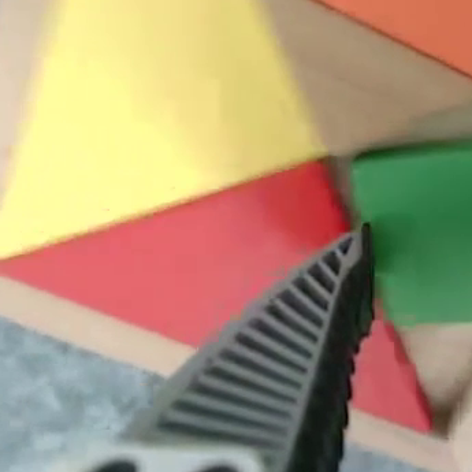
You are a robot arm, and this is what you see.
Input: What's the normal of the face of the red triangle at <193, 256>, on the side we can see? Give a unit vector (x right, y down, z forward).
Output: (-0.24, 0.48, -0.85)
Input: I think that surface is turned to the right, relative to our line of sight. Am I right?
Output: No
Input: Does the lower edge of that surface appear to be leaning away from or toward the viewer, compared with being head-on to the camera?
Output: Away
